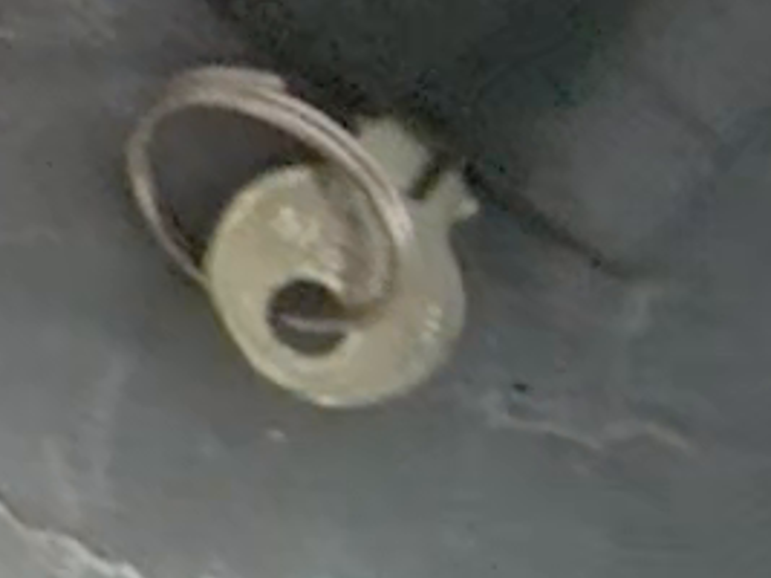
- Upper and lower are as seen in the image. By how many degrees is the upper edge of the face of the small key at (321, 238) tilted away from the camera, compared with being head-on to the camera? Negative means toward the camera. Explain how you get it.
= Normal (right, down, forward): [0.16, 0.19, -0.97]
Result: -10
